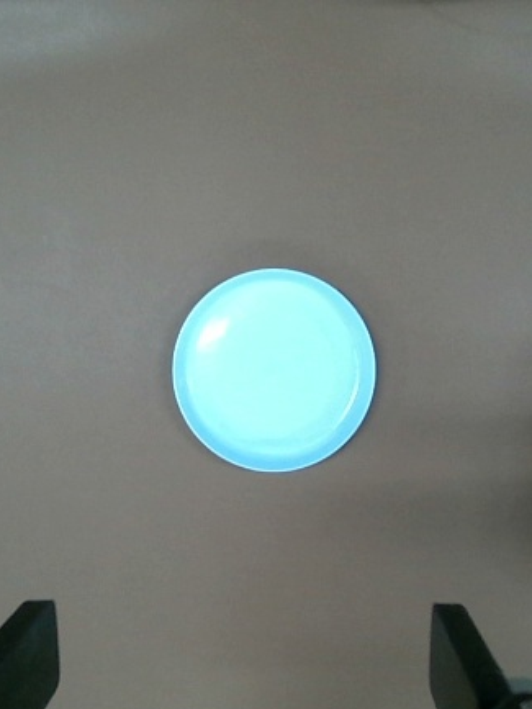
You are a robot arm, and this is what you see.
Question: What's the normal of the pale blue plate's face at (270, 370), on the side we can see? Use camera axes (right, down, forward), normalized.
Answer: x=-0.03, y=0.00, z=-1.00

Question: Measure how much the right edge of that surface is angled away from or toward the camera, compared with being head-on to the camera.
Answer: 1° toward the camera

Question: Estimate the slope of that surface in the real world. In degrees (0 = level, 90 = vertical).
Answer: 1°

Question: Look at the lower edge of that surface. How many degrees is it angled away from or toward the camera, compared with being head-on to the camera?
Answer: 2° away from the camera

